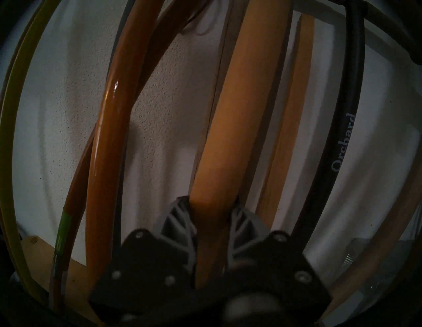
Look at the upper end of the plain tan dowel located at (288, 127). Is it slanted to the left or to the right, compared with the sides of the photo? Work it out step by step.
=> Ends: upper (306, 14); lower (260, 225)
Result: right
